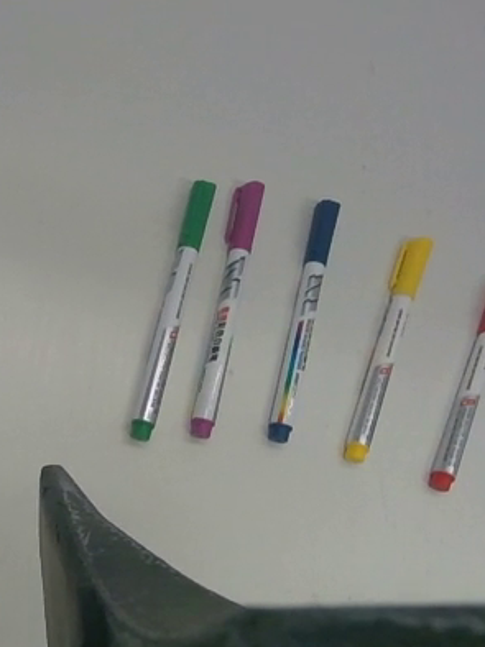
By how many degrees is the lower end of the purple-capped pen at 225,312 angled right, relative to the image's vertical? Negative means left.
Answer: -11
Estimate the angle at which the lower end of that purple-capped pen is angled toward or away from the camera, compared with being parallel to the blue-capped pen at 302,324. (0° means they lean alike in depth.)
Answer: 0°
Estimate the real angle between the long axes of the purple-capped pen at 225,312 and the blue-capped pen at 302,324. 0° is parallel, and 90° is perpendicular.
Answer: 2°
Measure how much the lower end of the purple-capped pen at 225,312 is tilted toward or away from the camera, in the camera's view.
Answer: toward by 25°
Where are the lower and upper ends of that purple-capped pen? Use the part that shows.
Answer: 200,438 and 251,180
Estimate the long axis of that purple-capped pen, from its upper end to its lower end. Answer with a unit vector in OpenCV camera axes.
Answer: (-0.15, 0.91, -0.39)
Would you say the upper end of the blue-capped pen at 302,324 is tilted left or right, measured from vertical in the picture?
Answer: right
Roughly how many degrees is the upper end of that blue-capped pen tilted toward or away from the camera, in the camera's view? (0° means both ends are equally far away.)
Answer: away by 25°
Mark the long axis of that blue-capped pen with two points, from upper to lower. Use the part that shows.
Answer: 327,200 and 277,442
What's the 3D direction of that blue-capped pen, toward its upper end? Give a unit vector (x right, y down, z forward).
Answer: (0.19, -0.90, 0.40)
